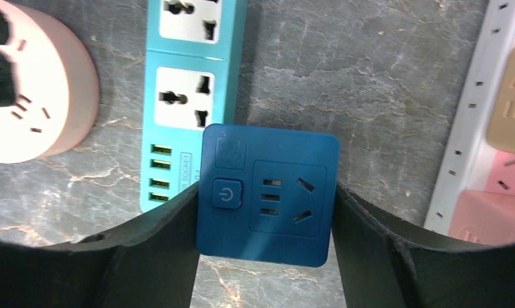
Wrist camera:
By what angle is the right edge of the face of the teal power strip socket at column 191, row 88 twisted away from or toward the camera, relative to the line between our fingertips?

4 degrees toward.

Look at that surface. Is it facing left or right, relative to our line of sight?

Left.

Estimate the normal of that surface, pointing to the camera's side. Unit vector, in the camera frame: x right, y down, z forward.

[-0.11, 0.20, -0.97]

